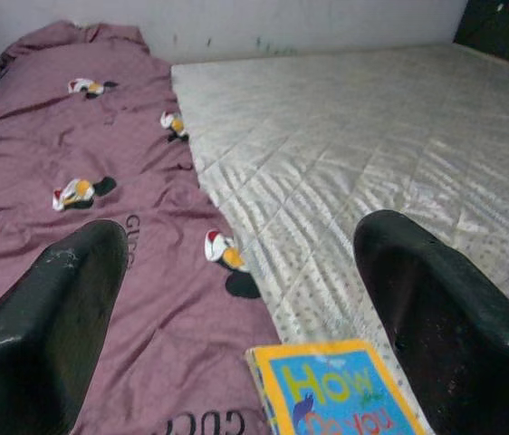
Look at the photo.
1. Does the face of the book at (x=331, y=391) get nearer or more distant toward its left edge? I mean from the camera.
nearer
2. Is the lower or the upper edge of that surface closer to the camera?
the lower edge
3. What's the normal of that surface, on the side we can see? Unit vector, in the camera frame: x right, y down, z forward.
(0.28, -0.78, -0.55)
